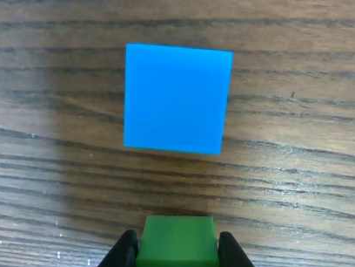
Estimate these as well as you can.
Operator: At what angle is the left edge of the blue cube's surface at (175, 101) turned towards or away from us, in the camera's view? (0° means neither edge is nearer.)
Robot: away by 4°
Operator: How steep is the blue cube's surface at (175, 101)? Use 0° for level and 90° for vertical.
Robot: 4°
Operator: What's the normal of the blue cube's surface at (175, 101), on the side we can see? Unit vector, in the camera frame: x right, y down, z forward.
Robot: [-0.07, 0.15, -0.99]
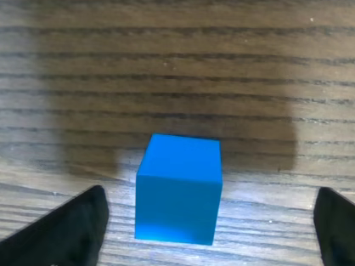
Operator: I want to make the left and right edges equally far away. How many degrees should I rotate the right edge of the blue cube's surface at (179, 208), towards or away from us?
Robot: turn it away from us by 5°
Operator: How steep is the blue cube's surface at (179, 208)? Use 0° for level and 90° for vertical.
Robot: 2°
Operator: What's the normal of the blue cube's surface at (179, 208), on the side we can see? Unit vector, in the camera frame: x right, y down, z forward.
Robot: [-0.09, 0.37, -0.92]
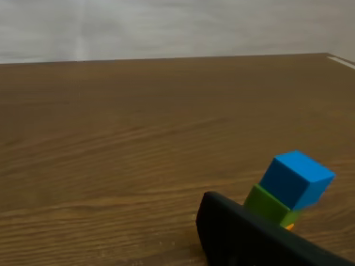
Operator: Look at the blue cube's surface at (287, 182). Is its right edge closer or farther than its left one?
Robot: closer
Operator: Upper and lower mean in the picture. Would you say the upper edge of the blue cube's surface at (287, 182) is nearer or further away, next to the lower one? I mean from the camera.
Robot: nearer
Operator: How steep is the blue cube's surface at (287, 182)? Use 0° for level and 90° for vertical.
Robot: 88°
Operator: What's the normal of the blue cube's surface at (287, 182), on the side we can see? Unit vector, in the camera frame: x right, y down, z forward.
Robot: [-0.71, 0.21, -0.67]
